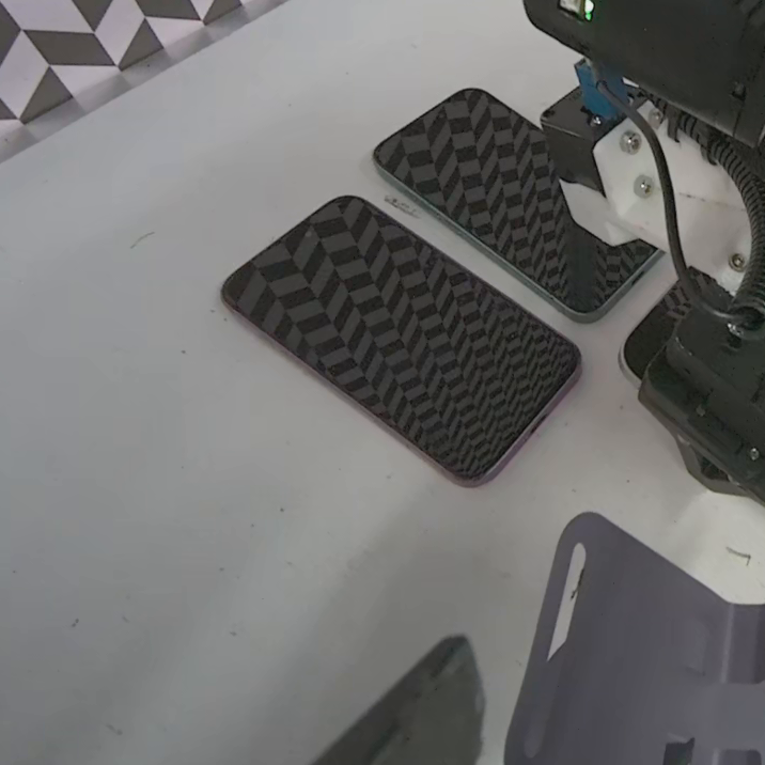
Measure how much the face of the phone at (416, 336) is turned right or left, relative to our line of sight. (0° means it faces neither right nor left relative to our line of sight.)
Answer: Left by 13°
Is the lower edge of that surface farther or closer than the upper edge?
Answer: Closer
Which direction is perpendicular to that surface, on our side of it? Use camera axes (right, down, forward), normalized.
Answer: [-0.24, -0.45, -0.86]
